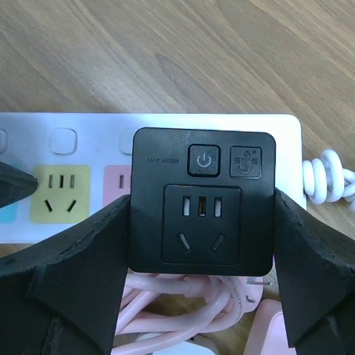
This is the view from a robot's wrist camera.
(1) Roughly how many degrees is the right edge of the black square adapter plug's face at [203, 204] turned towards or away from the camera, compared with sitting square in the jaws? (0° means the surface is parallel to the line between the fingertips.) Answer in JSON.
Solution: {"direction": "away", "degrees": 2}
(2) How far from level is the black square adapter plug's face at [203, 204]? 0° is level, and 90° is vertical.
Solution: 0 degrees
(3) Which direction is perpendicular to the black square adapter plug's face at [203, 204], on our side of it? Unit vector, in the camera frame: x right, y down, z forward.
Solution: (-0.07, -0.07, -0.99)
